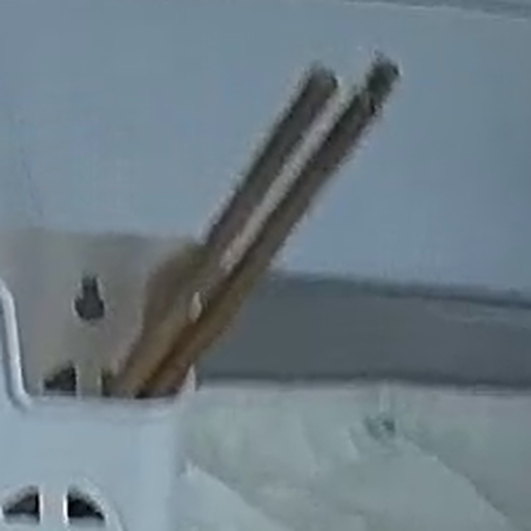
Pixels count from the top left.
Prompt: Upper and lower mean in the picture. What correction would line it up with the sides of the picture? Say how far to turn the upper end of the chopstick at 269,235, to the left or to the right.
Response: Turn it to the left by 36 degrees

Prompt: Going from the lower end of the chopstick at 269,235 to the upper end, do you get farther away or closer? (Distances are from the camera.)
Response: Closer

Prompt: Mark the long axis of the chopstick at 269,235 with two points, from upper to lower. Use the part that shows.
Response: 393,65 and 143,405

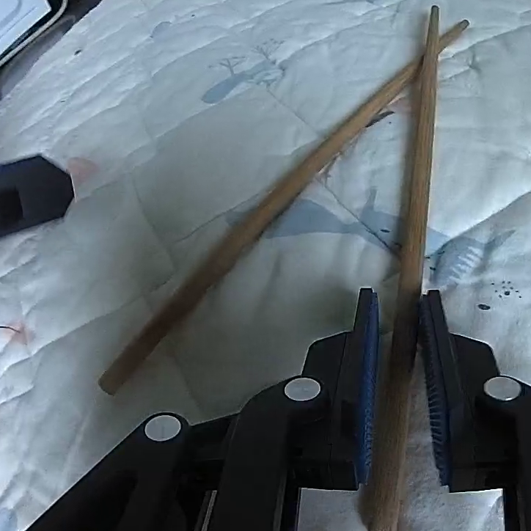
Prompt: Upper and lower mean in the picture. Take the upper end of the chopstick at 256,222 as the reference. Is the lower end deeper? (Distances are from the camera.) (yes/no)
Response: No

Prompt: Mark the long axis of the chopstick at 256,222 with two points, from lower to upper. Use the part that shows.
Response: 104,390 and 420,60

